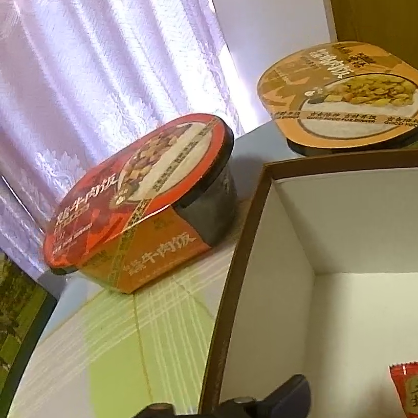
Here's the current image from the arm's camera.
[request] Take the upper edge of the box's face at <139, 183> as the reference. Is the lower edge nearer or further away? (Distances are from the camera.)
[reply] nearer
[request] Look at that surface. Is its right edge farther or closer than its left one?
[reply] closer
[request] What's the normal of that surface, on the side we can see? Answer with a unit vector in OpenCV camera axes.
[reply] [-0.43, -0.64, -0.64]
